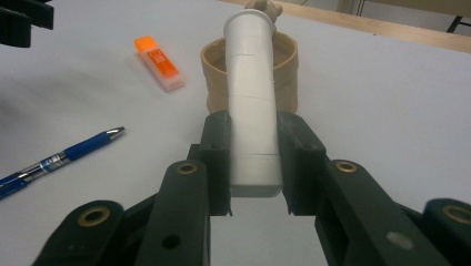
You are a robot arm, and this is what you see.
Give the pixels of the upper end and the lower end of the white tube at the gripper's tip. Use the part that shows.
245,9 and 258,197
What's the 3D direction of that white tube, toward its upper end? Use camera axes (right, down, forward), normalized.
[-0.03, -0.90, 0.43]
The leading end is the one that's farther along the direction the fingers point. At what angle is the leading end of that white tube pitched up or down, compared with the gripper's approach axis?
up by 46°
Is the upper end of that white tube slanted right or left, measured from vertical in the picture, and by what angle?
left by 4°
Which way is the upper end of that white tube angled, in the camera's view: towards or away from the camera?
away
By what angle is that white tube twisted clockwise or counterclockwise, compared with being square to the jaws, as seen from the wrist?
counterclockwise by 2°
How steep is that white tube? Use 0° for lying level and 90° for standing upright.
16°
